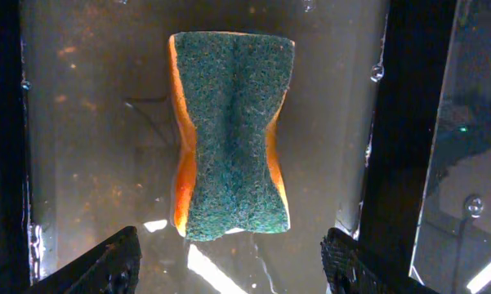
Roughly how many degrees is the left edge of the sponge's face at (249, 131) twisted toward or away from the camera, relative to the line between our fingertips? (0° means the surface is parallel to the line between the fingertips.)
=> toward by 7 degrees
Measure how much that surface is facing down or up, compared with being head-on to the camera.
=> down by 7 degrees
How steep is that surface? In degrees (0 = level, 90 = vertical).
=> 1 degree
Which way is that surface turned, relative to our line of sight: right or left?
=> right
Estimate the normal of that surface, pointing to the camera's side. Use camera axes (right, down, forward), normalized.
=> (0.17, 0.17, -0.97)
